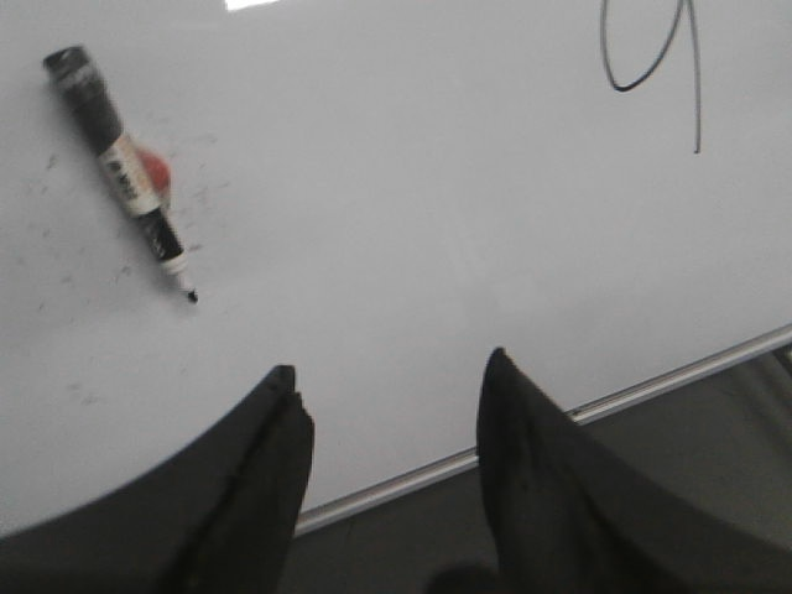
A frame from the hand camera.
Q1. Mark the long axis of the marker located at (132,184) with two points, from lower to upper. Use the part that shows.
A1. (195,302) and (61,50)

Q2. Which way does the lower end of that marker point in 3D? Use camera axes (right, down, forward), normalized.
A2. (0.28, 0.82, 0.50)

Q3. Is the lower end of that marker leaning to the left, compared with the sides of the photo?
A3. no

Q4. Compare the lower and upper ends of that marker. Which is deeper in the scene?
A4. lower

